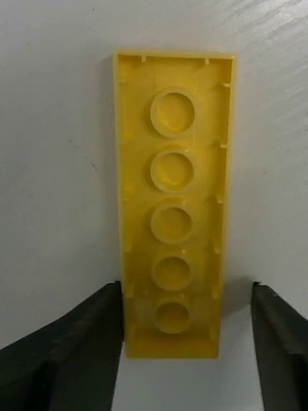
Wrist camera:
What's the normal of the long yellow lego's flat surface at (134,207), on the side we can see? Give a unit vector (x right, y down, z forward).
x=-0.03, y=0.26, z=-0.97
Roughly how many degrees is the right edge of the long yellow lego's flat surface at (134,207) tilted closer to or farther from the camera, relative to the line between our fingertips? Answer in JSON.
{"direction": "farther", "degrees": 4}
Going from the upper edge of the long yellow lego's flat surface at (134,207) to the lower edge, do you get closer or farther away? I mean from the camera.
farther away
